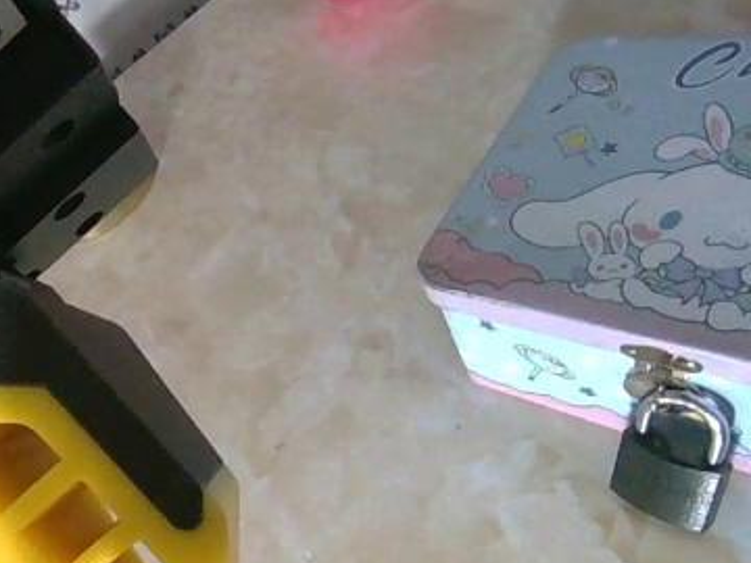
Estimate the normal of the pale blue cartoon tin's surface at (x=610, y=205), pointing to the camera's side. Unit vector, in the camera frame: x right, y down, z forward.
[-0.30, -0.58, -0.75]

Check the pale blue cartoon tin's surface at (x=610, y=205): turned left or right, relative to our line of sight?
left

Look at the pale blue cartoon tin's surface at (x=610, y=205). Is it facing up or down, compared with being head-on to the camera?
up

